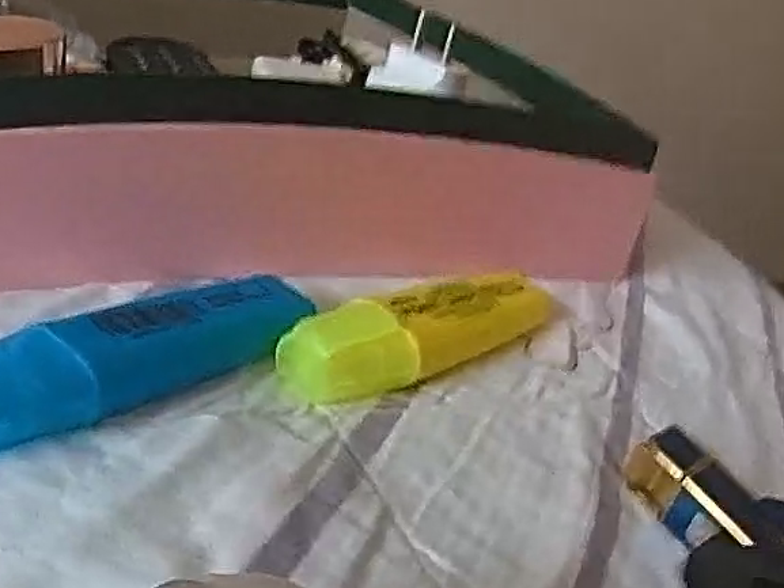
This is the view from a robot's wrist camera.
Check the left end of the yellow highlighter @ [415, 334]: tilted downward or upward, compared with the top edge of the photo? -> downward
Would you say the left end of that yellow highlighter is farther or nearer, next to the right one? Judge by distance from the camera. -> nearer
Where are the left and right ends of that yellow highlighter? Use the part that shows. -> [278, 376] and [550, 294]
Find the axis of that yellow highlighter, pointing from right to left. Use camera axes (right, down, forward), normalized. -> (-0.65, 0.17, -0.74)
